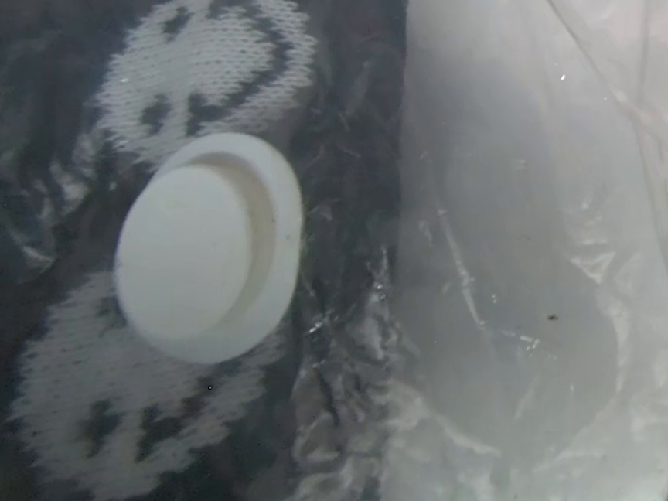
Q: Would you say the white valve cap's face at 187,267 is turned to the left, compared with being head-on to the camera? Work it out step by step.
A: Normal (right, down, forward): x=-0.50, y=-0.04, z=-0.86
Result: Yes.
